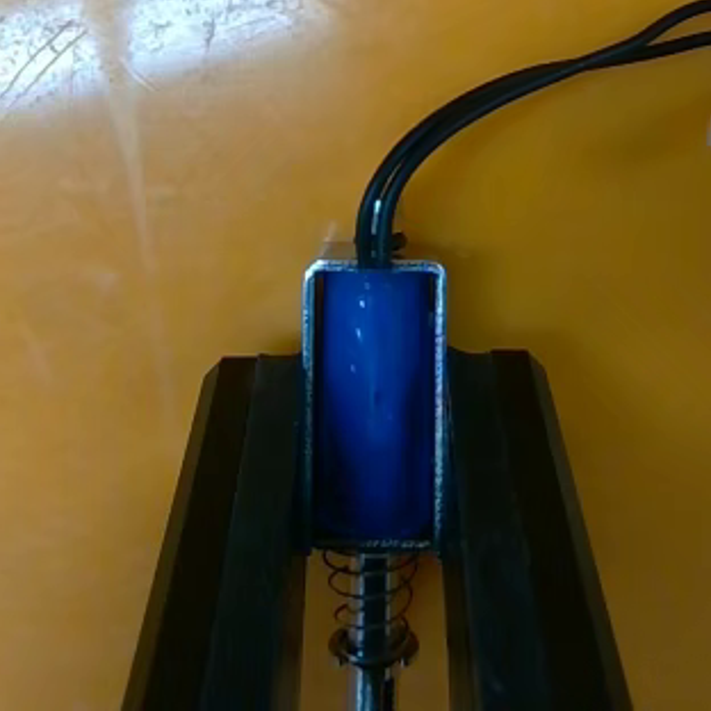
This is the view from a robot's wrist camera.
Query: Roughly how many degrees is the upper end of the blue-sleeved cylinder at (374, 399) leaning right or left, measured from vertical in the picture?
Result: 1 degree left
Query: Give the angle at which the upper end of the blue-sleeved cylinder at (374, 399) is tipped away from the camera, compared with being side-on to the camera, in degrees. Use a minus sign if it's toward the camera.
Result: -11
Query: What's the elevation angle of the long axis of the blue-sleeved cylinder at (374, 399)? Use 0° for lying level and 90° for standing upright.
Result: 6 degrees
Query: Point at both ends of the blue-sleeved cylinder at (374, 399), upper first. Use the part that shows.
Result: (371, 270) and (377, 542)
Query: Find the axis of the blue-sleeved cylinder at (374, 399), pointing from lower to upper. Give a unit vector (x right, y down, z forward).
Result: [-0.02, -0.99, -0.15]
